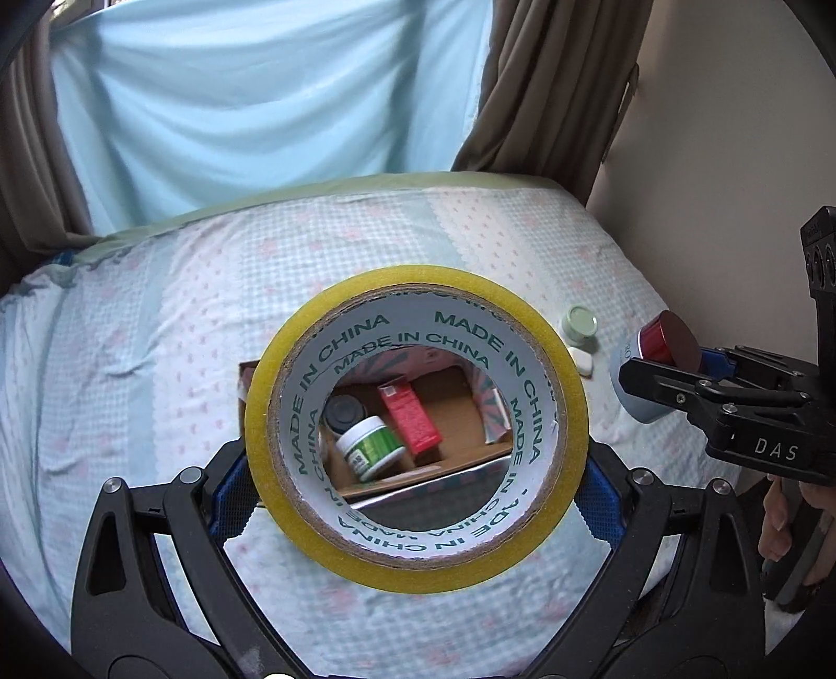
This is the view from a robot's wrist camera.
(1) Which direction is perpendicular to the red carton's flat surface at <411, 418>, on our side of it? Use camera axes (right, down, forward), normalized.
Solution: [0.13, -0.53, -0.84]
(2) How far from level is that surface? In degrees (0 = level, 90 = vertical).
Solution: 2 deg
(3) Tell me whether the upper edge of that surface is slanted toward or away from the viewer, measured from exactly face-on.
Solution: away from the viewer
